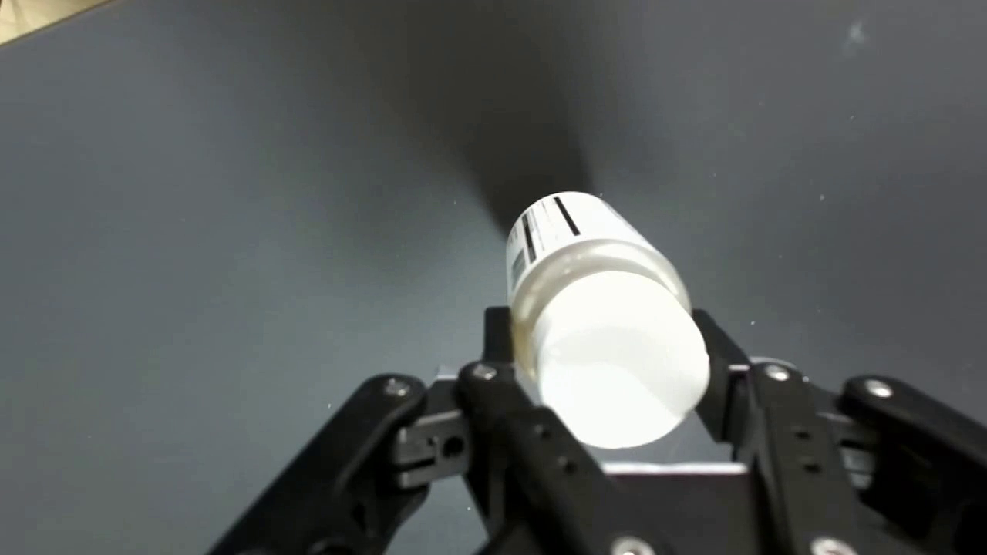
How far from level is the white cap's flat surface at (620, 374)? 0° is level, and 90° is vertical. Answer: 5°.
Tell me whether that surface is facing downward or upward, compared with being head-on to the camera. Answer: Down.
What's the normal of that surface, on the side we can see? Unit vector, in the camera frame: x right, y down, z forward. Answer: (0.01, 0.27, -0.96)
